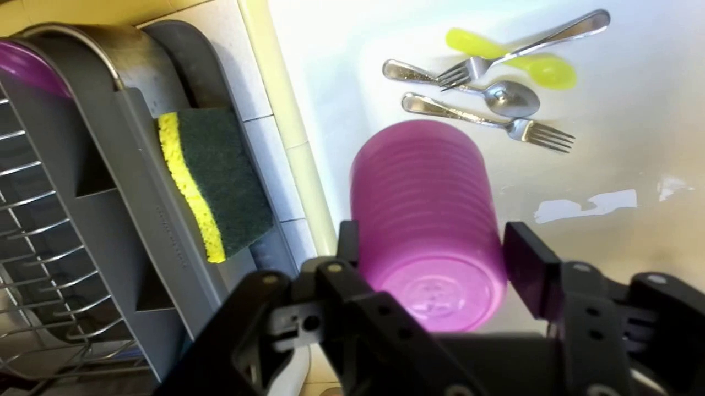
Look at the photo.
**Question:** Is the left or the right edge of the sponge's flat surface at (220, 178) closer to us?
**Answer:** Left.

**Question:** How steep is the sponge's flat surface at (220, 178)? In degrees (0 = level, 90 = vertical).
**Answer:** 82 deg.

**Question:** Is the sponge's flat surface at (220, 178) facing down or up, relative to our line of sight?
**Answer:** Up.

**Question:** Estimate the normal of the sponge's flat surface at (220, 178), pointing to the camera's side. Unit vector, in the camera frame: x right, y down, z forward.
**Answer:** [0.91, -0.12, -0.40]

